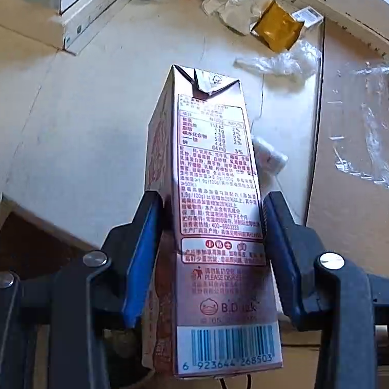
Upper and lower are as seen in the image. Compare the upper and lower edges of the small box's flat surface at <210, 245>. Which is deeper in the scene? the upper edge
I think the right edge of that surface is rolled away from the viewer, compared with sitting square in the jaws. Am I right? yes
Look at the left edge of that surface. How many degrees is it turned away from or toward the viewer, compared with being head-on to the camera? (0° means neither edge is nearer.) 16 degrees toward the viewer
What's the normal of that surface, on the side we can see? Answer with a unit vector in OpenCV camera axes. x=0.22, y=-0.37, z=-0.90
